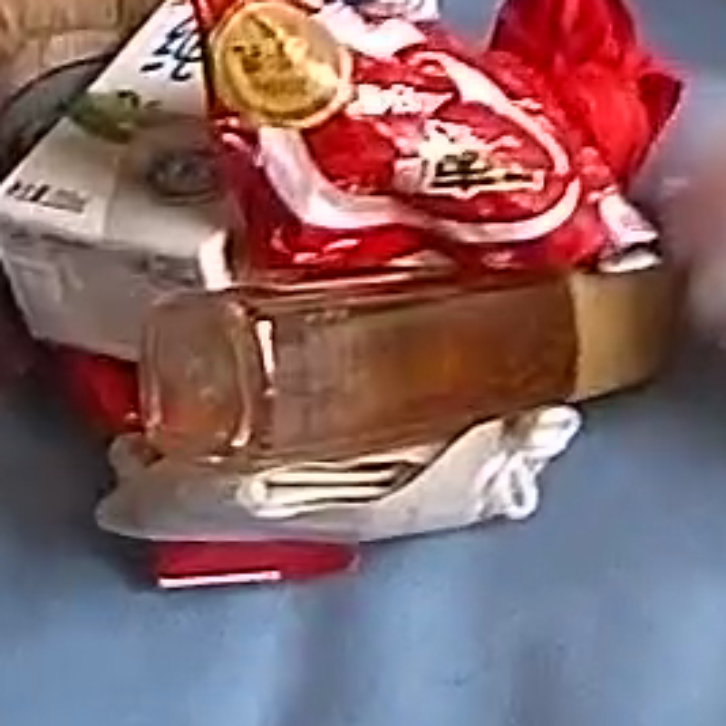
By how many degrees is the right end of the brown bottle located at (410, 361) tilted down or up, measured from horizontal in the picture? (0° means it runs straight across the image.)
8 degrees up
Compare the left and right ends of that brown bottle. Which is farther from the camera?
right
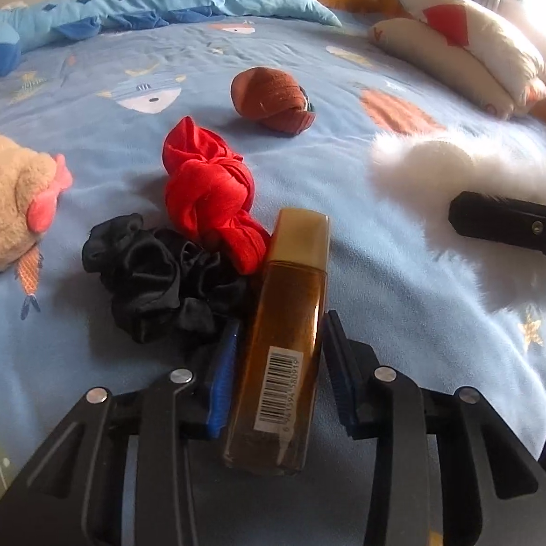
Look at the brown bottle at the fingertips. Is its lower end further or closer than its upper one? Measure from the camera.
closer
